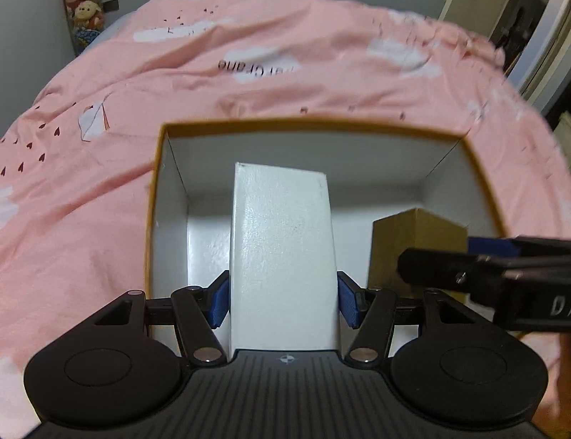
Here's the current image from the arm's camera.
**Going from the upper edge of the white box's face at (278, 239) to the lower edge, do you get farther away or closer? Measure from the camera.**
closer

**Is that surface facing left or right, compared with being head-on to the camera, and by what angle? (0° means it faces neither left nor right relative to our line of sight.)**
10° right

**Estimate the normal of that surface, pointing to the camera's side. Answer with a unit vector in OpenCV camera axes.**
[0.19, -0.47, -0.86]

